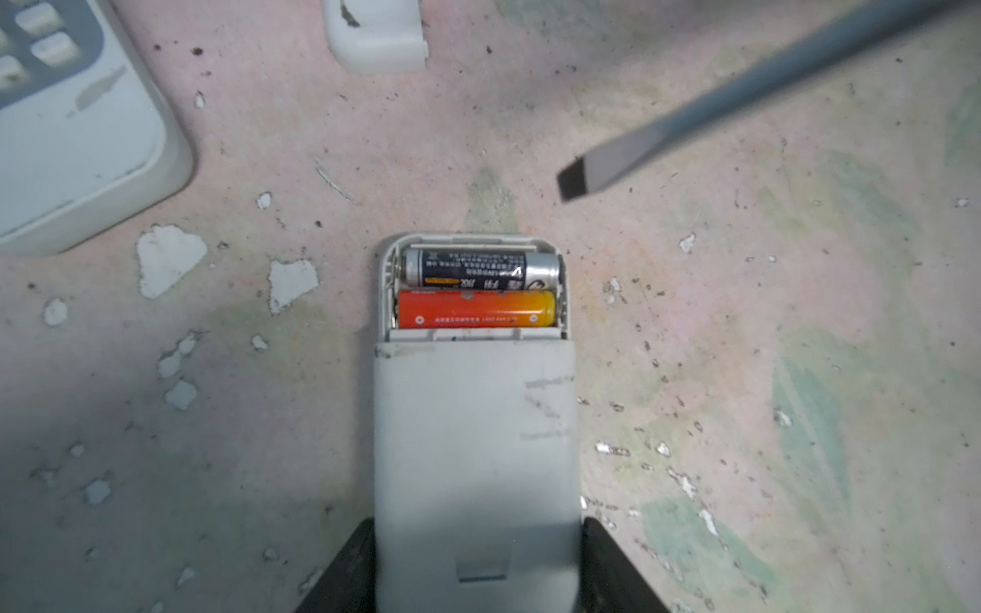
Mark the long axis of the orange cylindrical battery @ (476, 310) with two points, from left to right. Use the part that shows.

(397, 310) and (555, 310)

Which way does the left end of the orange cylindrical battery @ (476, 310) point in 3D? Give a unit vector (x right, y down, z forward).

(-0.99, -0.01, -0.15)

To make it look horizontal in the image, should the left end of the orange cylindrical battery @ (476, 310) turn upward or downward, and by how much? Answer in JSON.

{"turn": "none", "degrees": 0}

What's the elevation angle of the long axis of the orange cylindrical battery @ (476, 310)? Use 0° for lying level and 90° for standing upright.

1 degree

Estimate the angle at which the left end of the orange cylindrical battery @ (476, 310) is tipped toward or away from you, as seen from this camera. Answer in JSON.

{"direction": "toward", "degrees": 7}

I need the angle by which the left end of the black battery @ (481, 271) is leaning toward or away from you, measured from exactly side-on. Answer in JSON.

{"direction": "toward", "degrees": 5}

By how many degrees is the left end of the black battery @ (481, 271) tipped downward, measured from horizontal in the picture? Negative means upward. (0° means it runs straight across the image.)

-1

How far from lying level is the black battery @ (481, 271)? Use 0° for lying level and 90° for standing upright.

0 degrees

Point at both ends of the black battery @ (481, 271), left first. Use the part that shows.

(401, 269) and (560, 273)

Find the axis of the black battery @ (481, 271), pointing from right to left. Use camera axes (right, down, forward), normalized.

(-0.99, -0.02, -0.12)

